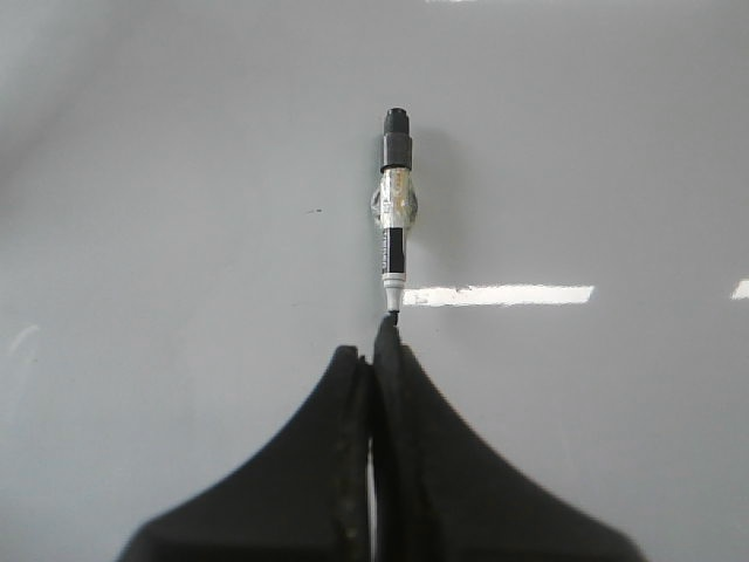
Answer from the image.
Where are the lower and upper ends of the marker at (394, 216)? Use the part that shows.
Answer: (393, 322) and (396, 108)
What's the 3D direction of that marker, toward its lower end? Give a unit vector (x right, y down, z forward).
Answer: [-0.01, 1.00, 0.00]
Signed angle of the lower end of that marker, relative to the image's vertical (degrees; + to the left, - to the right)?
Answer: 1
